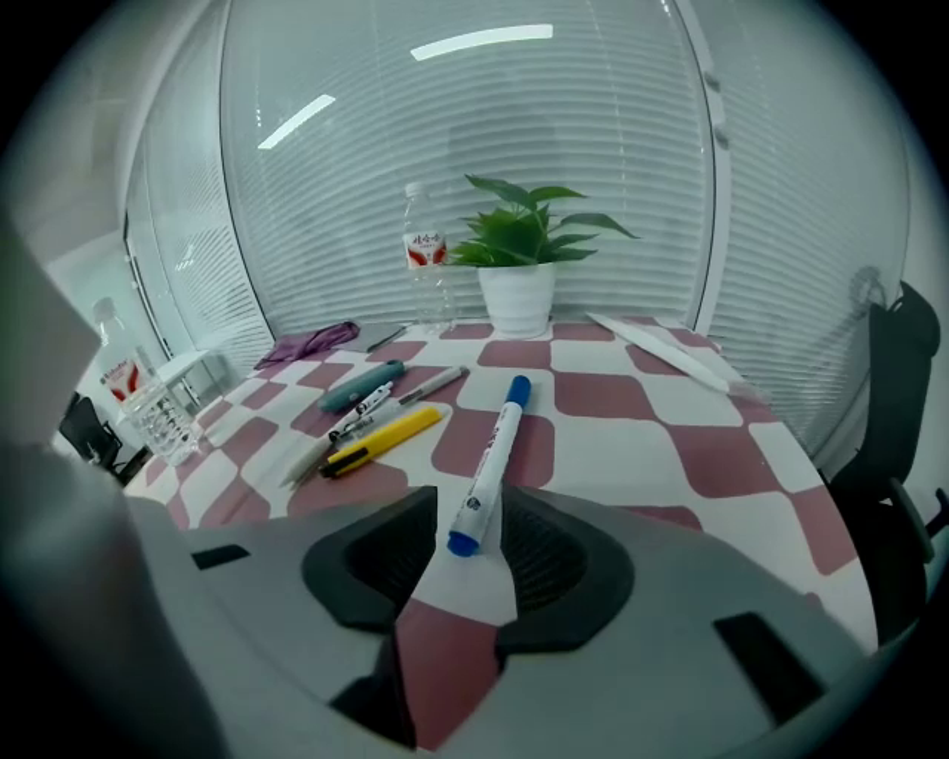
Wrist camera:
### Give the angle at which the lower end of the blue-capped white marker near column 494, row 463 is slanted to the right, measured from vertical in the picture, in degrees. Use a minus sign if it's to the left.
-21

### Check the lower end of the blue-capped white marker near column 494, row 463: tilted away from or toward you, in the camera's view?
Toward me

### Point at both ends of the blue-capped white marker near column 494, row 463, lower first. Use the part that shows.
column 457, row 555 and column 524, row 376

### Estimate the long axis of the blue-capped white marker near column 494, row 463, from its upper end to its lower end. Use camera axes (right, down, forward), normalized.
(-0.35, 0.55, -0.76)

